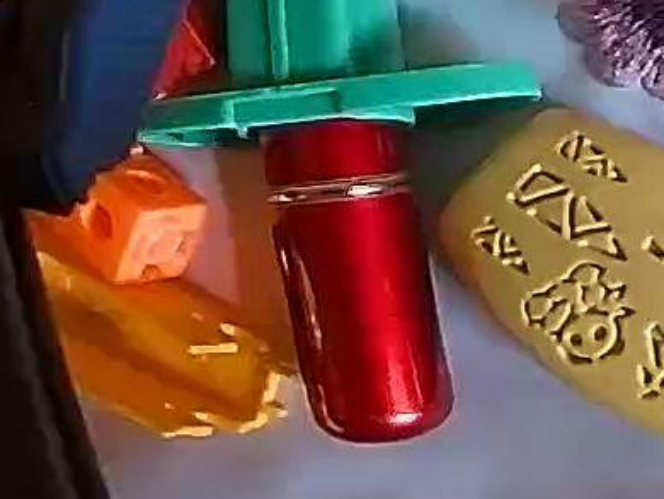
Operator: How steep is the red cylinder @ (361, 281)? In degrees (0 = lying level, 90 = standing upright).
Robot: 4°
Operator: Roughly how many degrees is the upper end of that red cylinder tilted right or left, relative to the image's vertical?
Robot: Left by 12°
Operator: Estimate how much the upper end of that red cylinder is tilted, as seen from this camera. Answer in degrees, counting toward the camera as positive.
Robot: 7
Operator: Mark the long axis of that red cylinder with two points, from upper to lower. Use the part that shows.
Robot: (329, 119) and (399, 440)
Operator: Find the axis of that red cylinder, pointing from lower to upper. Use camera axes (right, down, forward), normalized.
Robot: [-0.16, -0.98, -0.09]
